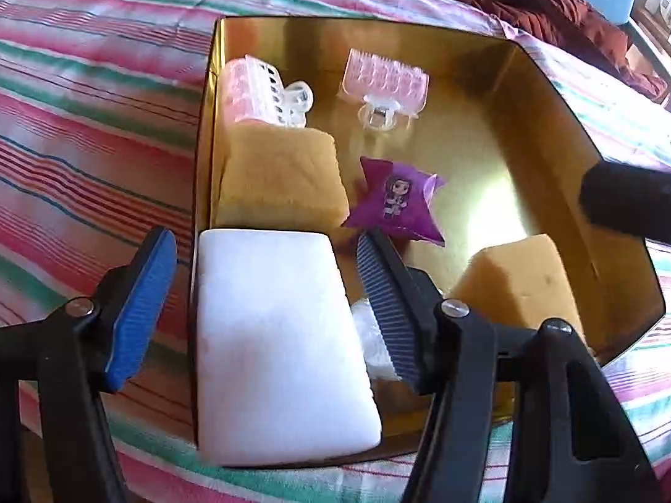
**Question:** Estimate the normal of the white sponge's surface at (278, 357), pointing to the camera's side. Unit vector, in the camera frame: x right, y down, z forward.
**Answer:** (0.26, -0.59, -0.76)

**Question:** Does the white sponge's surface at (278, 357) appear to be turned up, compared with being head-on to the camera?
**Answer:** Yes.

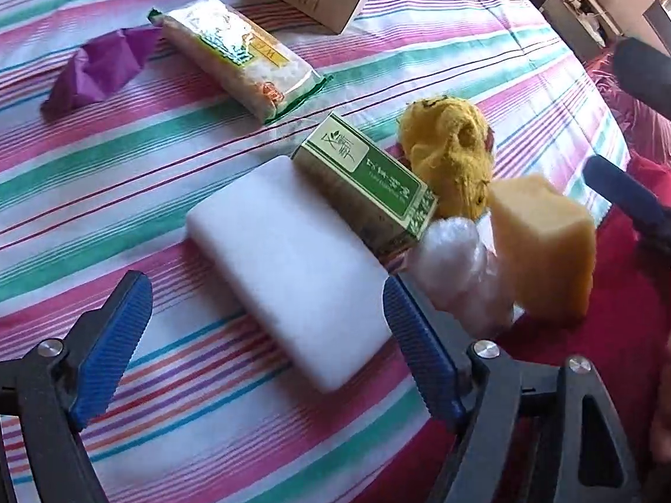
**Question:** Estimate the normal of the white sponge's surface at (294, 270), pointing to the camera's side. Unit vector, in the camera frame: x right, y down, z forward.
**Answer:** (0.38, -0.29, -0.88)

